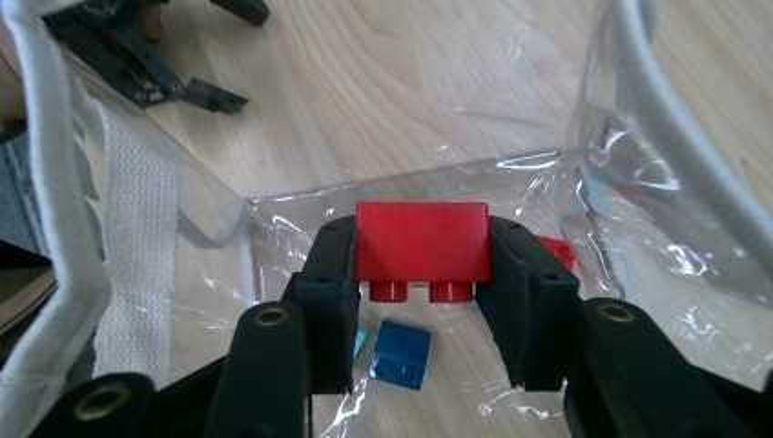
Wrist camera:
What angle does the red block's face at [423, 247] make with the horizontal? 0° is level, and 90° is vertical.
2 degrees
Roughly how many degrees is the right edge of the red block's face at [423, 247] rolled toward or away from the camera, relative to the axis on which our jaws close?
toward by 3 degrees
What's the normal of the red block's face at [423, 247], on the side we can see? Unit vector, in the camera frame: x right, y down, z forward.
[-0.04, -0.18, -0.98]
